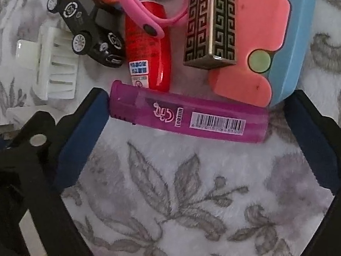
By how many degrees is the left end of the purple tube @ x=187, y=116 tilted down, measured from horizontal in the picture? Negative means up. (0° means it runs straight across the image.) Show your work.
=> Ends: left x=108, y=97; right x=267, y=127
Result: -11
